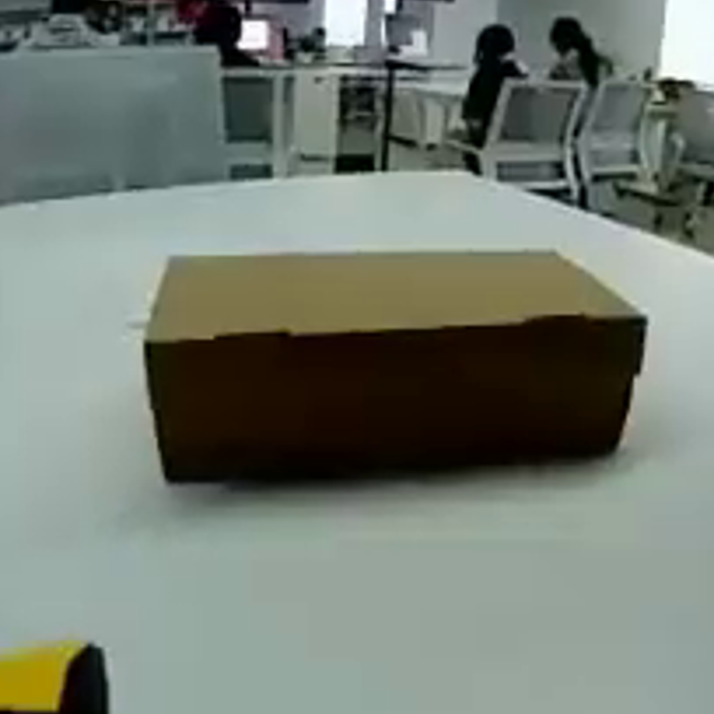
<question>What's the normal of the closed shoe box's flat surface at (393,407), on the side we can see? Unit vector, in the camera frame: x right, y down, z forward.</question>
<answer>[0.14, 0.42, -0.90]</answer>
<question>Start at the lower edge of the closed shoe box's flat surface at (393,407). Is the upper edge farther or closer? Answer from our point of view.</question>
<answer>Closer.</answer>
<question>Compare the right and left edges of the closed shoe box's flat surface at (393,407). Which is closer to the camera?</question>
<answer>Left.</answer>
